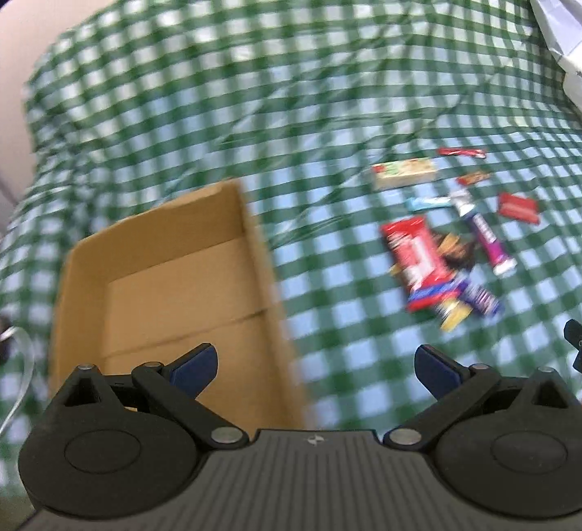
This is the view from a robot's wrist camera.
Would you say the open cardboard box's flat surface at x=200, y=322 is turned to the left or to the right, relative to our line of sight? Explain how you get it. Normal (right, down, forward): [-0.16, -0.55, -0.82]
Result: Left
